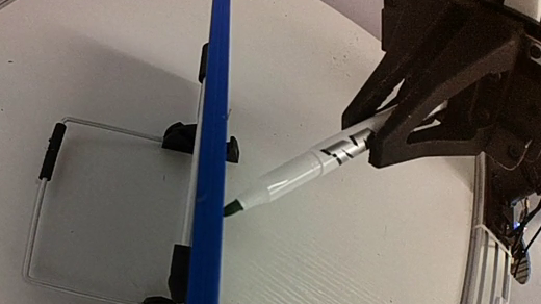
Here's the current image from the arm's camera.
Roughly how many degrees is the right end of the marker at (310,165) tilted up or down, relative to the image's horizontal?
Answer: up by 30 degrees
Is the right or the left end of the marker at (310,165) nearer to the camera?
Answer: left
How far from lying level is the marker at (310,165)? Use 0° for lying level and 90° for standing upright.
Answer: 10 degrees
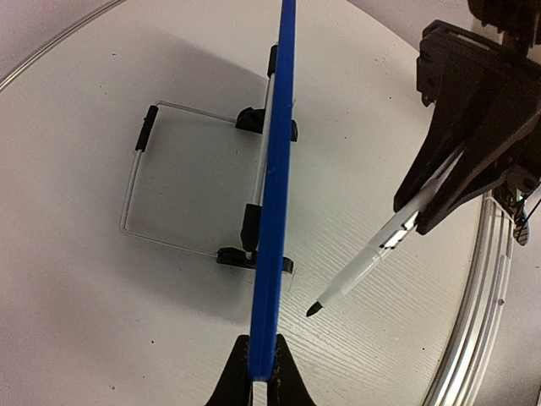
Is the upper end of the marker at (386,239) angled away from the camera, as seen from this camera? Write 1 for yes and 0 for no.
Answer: 1
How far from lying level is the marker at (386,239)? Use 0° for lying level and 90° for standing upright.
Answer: 17 degrees
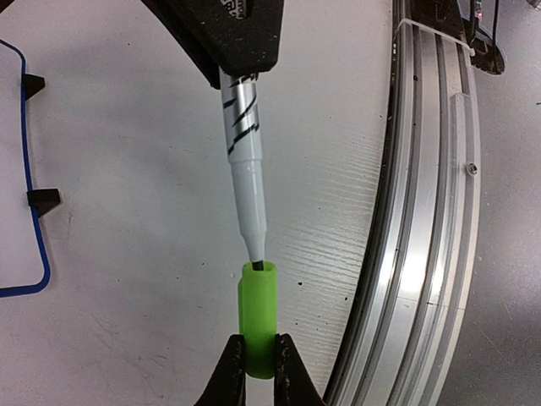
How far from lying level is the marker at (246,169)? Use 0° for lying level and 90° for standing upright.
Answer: 26 degrees
